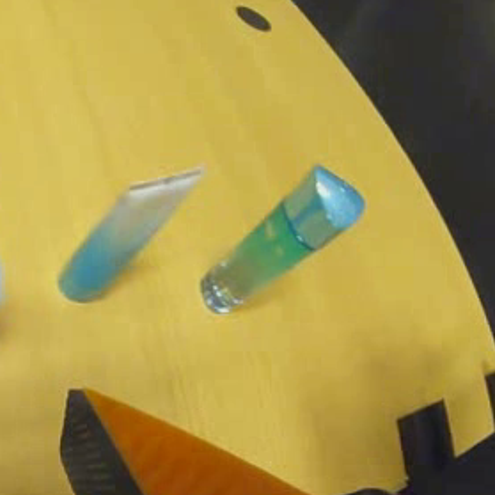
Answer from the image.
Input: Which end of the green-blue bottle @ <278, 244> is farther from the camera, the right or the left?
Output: Left.
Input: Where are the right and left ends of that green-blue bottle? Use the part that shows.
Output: <347, 180> and <205, 304>
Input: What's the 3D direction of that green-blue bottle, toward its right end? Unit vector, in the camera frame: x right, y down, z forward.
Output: [0.50, -0.49, -0.71]
